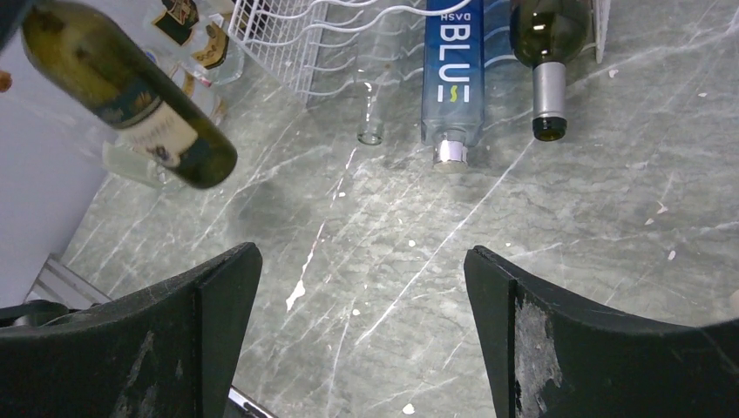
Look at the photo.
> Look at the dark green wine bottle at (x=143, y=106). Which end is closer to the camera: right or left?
the left end
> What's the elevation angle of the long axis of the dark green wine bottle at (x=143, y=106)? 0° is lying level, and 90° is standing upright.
78°
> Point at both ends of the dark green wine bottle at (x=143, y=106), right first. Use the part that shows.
(x=225, y=178) and (x=30, y=8)
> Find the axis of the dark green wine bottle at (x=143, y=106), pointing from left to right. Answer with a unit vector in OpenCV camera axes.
x=0.36, y=0.51, z=0.78
